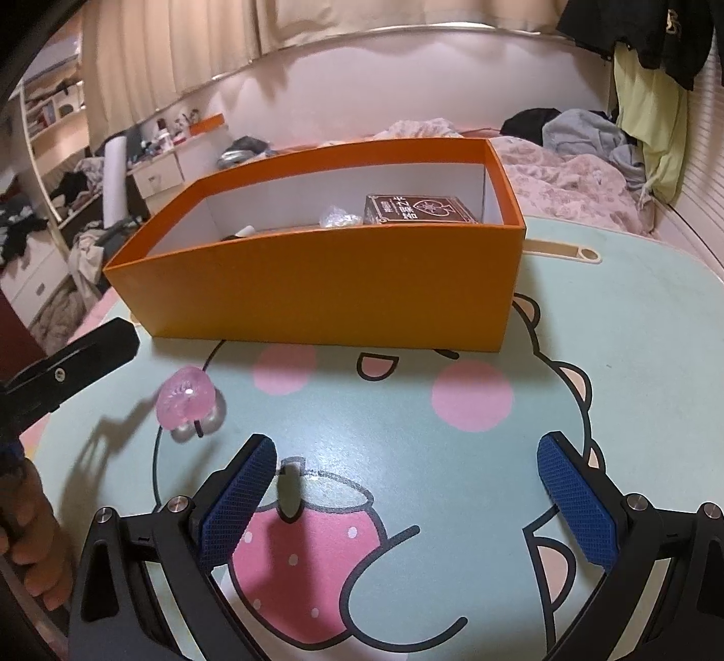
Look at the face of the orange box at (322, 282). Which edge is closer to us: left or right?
Right

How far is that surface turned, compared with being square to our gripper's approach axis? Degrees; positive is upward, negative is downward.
-41

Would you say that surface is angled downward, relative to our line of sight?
Yes

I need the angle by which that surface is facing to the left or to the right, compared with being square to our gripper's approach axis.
7 deg left

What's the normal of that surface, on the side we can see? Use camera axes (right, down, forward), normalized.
(-0.18, 0.79, -0.58)

